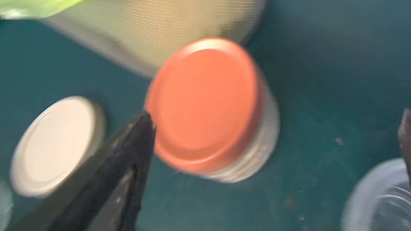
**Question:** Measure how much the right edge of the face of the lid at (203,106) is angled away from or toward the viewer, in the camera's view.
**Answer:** toward the viewer by 19°

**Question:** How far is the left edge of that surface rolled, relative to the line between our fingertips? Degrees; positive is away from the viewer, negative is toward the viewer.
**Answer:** 7

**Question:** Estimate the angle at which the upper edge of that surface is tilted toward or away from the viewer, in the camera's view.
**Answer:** away from the viewer by 15°

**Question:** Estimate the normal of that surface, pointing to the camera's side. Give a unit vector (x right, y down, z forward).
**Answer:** (-0.31, -0.22, -0.92)

